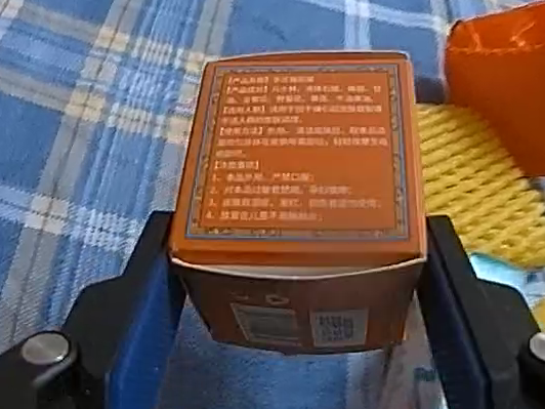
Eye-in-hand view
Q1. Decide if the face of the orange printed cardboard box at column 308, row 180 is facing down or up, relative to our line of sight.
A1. Up

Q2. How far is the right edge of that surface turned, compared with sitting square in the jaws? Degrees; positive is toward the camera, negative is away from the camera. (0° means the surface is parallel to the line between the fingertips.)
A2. 2

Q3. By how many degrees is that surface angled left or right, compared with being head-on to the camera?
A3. 1 degree left

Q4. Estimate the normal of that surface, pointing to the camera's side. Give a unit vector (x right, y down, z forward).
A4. (-0.06, -0.54, -0.84)

